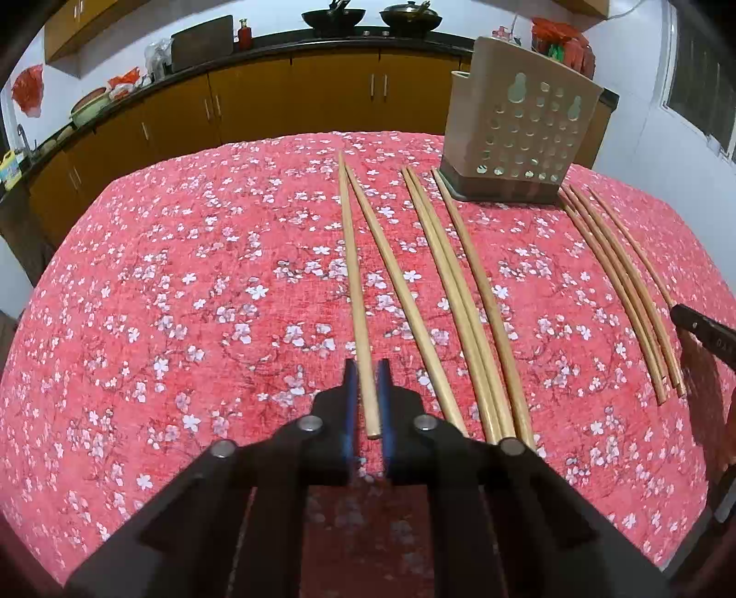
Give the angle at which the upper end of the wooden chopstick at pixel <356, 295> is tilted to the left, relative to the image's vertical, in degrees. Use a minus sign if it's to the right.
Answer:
7
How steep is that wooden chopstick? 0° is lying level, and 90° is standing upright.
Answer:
1 degree
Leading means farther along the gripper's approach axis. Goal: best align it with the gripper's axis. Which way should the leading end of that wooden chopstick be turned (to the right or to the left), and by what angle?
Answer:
Turn it to the right by 8 degrees
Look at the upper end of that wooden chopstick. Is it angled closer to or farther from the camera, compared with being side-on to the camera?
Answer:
Farther from the camera
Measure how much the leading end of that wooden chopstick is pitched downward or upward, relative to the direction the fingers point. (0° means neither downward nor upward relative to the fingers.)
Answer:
Upward by 37 degrees
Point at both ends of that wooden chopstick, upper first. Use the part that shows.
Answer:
<339, 152> and <374, 438>
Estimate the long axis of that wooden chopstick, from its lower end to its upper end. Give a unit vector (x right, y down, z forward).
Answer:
(-0.12, -0.78, 0.61)
